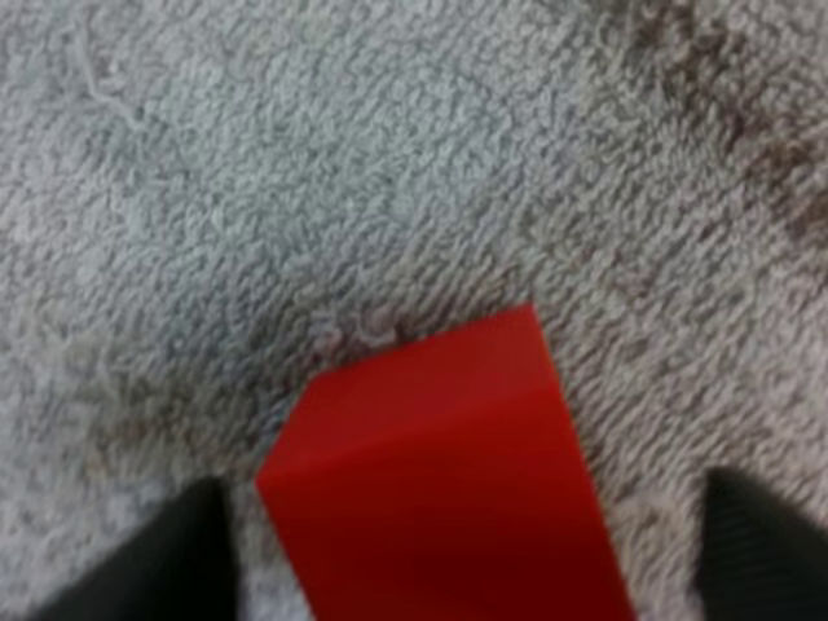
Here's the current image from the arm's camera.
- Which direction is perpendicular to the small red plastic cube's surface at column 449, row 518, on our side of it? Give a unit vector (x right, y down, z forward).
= [-0.06, 0.26, -0.96]
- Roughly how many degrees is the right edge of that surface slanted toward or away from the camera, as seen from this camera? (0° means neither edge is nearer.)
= 1° toward.
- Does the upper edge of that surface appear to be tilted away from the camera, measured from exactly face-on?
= No.
